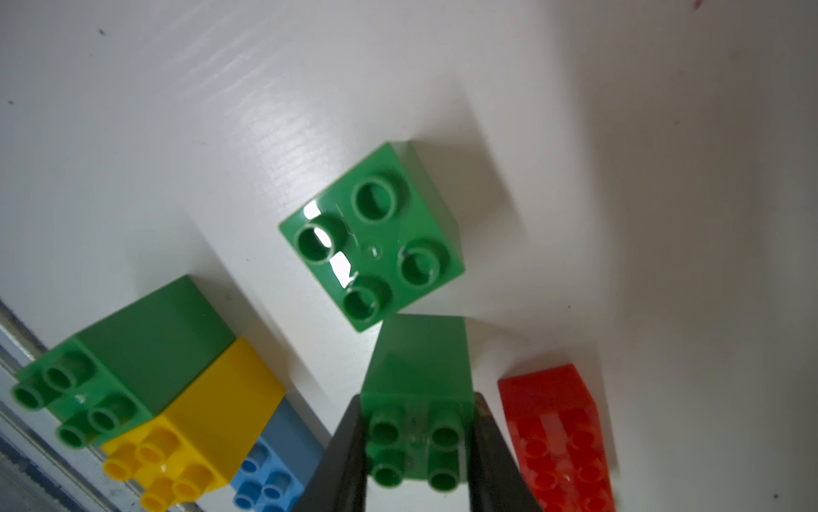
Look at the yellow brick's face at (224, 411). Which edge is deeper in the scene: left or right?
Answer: Right.
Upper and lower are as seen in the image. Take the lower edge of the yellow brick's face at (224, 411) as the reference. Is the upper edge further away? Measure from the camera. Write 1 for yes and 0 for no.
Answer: 1
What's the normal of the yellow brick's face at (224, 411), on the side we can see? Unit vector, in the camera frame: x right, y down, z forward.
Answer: x=0.87, y=-0.41, z=-0.27
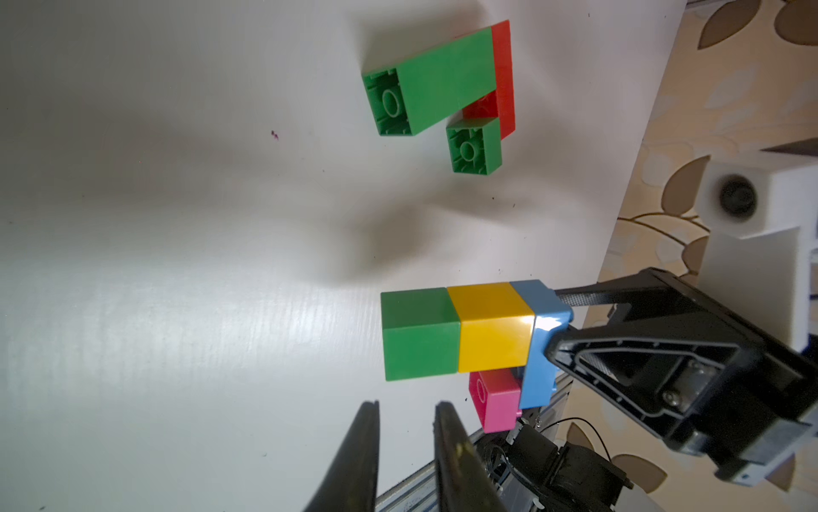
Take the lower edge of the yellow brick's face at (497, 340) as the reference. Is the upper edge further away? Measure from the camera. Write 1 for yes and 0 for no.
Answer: 0
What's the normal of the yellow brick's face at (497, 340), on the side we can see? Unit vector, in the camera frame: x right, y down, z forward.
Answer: x=0.19, y=0.37, z=-0.91
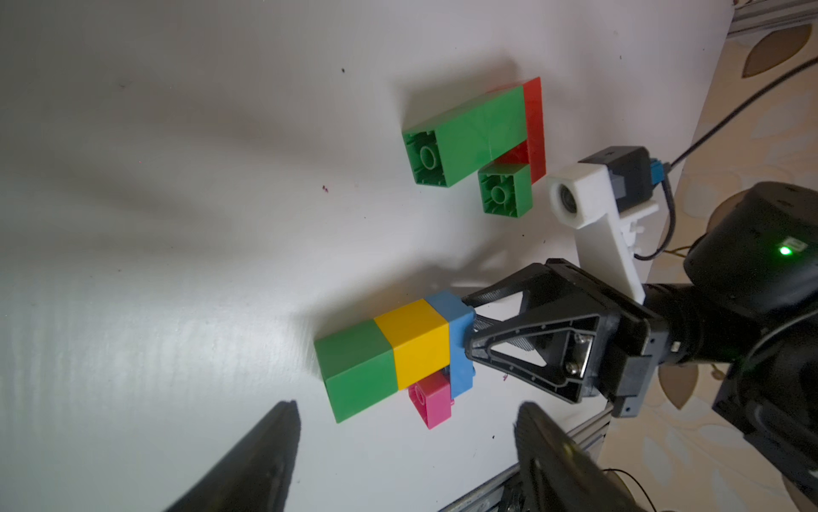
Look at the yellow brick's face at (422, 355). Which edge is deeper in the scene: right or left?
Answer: Right.
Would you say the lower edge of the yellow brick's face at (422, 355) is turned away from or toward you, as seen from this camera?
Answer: Away.
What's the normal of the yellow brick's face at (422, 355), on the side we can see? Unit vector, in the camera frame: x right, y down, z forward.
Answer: x=0.51, y=0.24, z=-0.83
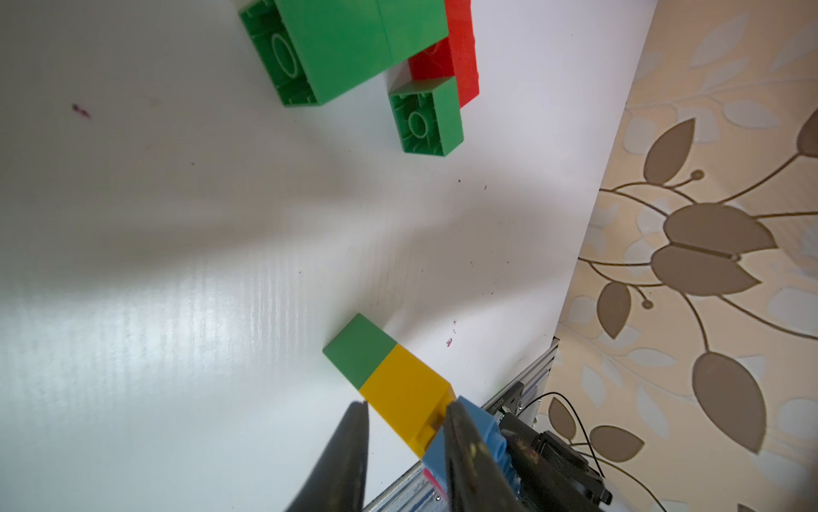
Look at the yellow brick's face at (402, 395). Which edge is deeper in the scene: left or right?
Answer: Left.
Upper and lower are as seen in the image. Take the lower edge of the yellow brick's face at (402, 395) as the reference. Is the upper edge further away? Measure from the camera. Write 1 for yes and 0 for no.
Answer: 1
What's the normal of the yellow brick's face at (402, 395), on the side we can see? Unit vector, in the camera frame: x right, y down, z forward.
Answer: x=-0.25, y=-0.65, z=-0.72
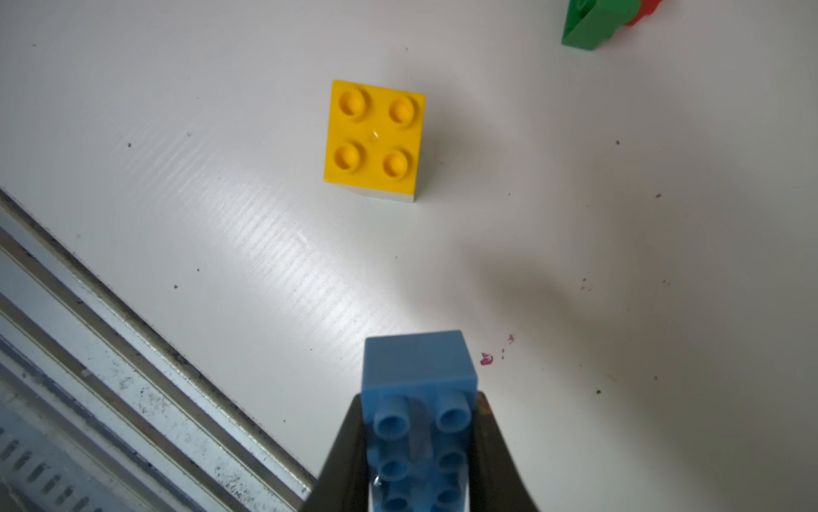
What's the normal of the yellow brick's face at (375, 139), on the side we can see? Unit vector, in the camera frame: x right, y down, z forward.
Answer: x=-0.01, y=0.11, z=-0.99
